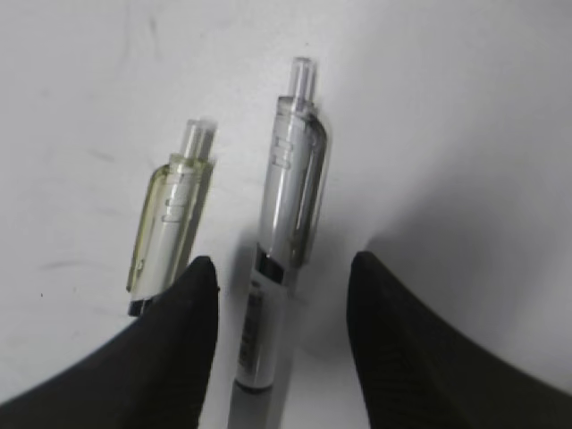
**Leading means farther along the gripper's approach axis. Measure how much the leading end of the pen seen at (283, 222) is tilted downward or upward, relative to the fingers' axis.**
Up by 70°

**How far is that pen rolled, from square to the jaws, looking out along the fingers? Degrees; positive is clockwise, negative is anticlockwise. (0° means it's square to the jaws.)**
11

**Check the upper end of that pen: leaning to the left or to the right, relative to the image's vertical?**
Right

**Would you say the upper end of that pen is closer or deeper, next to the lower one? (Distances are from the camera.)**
Closer

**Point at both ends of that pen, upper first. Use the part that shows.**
(312, 59) and (252, 392)

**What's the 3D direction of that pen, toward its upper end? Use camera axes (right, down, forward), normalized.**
x=0.18, y=-0.98, z=-0.11

